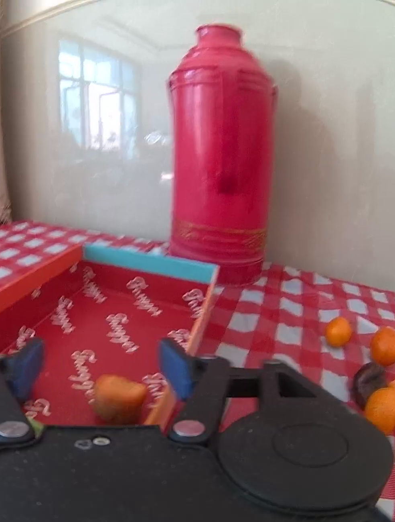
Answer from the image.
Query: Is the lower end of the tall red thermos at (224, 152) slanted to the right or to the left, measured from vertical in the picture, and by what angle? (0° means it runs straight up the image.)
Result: 1° left
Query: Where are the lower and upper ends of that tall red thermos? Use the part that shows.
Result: (213, 282) and (219, 24)
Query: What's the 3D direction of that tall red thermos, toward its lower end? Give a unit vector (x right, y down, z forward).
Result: x=-0.09, y=0.91, z=0.40
